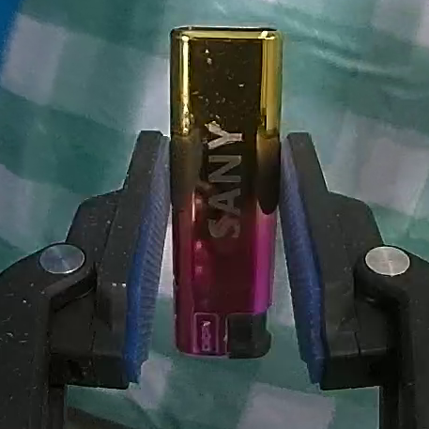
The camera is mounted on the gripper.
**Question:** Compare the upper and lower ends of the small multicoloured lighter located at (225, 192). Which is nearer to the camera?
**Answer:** the upper end

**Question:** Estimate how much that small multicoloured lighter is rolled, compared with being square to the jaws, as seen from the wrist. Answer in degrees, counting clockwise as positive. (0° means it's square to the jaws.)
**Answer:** 2

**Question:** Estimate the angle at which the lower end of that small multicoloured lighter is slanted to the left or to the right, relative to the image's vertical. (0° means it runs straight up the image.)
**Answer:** to the left by 2 degrees

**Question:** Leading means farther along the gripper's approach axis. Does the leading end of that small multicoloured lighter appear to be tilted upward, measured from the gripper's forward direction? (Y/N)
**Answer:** Y

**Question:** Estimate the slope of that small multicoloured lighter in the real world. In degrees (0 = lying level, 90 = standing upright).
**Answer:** 0 degrees

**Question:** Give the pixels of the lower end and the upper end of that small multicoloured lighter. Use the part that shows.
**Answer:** (220, 356) and (230, 27)

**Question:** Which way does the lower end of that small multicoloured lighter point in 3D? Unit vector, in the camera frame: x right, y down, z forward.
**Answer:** x=-0.03, y=0.94, z=0.35

